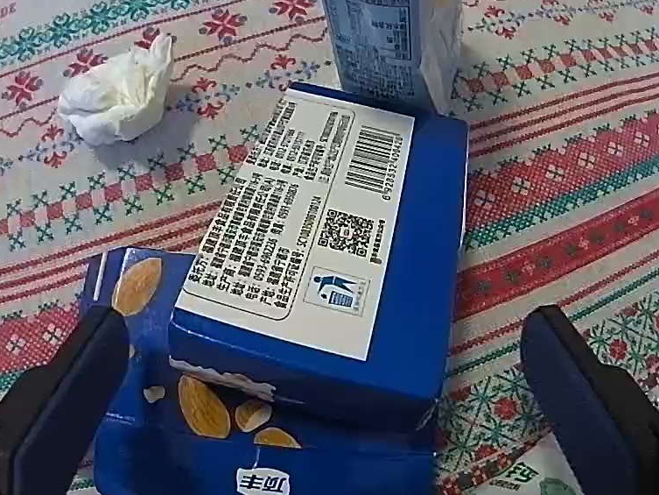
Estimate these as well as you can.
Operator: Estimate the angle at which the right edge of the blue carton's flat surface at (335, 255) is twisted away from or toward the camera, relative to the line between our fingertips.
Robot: away by 4 degrees
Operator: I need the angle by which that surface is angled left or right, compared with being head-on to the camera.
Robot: right by 5 degrees
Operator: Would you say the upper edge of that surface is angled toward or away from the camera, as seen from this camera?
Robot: away
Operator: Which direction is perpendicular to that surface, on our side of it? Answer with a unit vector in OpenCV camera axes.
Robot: (0.08, -0.37, -0.92)
